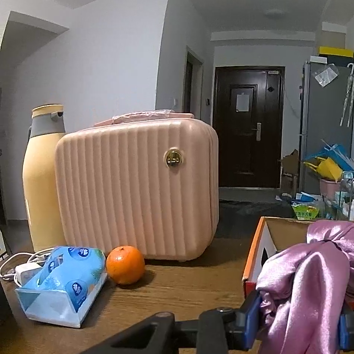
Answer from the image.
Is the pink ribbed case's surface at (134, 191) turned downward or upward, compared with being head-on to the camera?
Down.
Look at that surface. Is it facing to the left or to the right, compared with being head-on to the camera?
Left.
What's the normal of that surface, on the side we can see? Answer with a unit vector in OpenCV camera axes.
x=-0.30, y=0.15, z=-0.94
